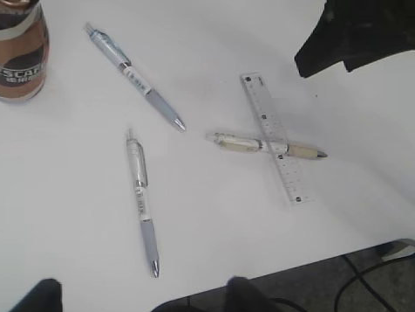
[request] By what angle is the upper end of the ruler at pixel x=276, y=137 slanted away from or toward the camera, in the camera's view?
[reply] Away by 7 deg.
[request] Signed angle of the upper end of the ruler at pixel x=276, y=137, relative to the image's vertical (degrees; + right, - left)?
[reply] -22
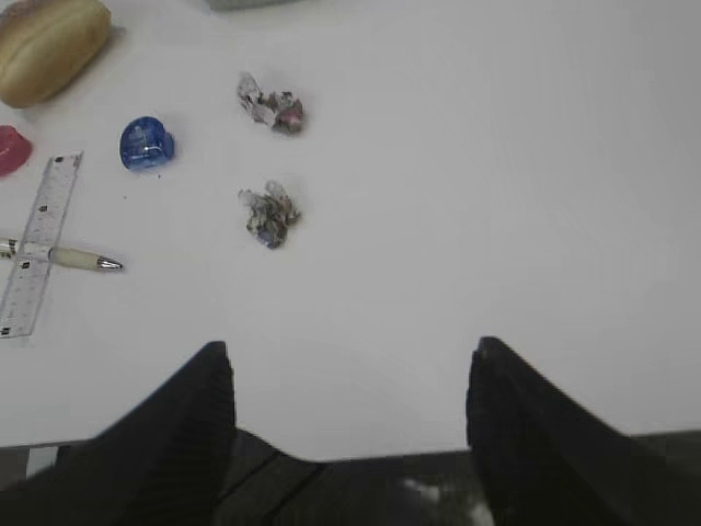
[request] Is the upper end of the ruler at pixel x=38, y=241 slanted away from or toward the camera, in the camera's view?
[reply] Away.
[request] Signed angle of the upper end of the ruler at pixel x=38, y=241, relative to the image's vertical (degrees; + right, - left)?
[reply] 17
